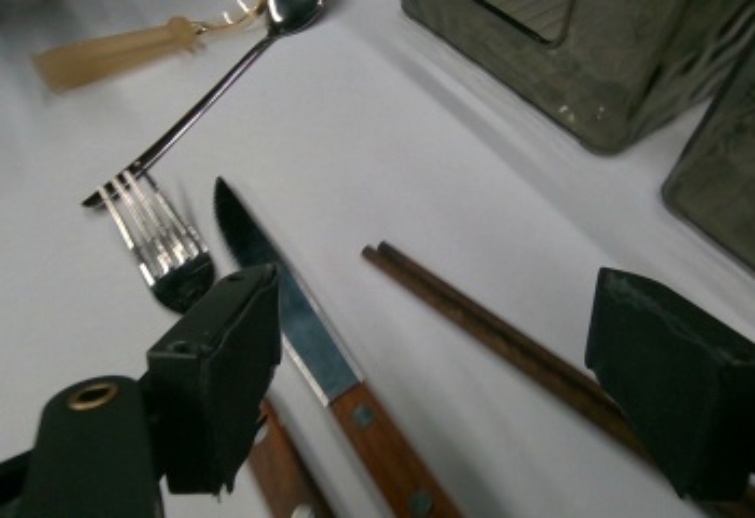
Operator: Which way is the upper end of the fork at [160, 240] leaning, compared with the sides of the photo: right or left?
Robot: left
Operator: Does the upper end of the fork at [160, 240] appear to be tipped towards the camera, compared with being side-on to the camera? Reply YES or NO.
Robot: NO
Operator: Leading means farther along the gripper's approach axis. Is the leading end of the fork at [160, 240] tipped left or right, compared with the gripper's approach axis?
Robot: left
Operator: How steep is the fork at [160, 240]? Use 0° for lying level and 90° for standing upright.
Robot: 2 degrees
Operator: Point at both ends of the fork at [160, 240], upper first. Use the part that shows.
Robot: [118, 173] and [199, 303]
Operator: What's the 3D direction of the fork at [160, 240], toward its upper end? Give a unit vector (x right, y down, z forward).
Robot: (-0.60, -0.61, 0.52)
